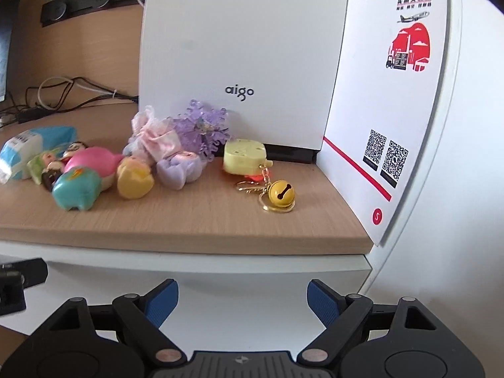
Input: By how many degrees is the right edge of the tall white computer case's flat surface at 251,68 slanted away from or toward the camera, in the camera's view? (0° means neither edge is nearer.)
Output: Away by 7 degrees.
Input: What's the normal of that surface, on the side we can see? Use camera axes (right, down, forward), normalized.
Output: x=0.12, y=0.48, z=-0.87
